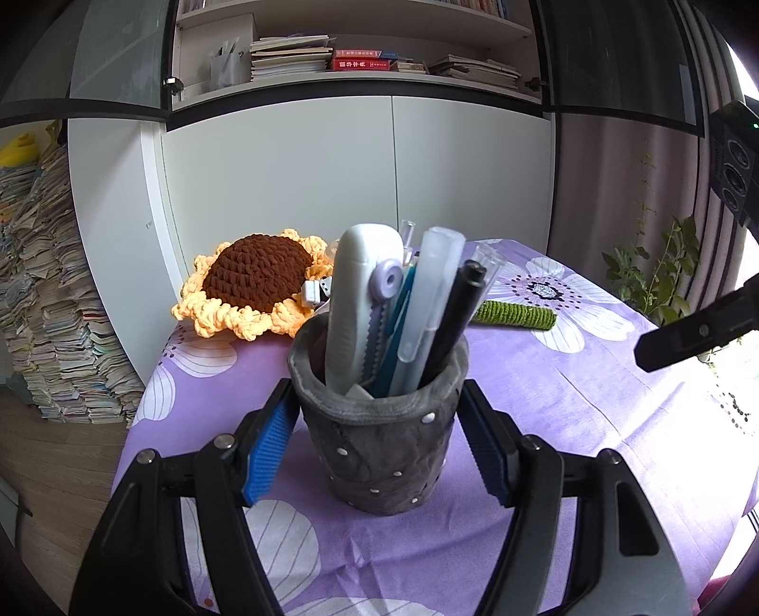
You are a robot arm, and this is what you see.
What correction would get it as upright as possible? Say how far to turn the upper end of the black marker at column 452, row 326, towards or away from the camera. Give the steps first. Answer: Ends: upper column 478, row 262; lower column 423, row 388
Axis, lower to upper (right, down, forward): [0.22, -0.83, -0.52]
Up: [-0.05, -0.86, -0.50]
Result: turn it 2 degrees towards the camera
